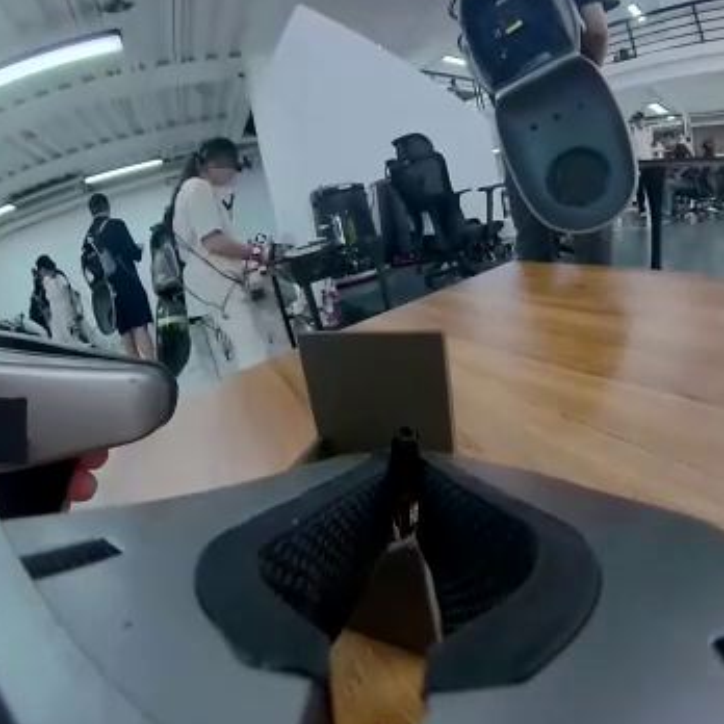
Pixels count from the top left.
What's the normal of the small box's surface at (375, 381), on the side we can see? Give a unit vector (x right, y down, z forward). x=-0.45, y=0.39, z=-0.80
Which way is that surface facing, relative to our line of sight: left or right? Left.
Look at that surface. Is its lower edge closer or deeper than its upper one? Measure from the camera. Deeper.
